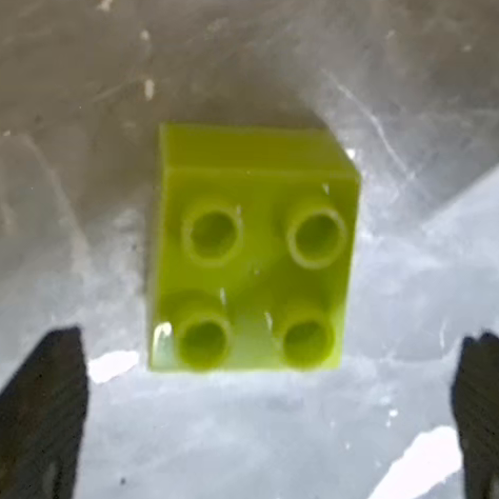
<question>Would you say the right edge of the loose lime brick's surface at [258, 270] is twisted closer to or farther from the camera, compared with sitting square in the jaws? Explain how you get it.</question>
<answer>Normal (right, down, forward): (0.13, 0.42, -0.90)
Line between the fingertips: (1.00, 0.00, -0.01)
Result: Farther.</answer>
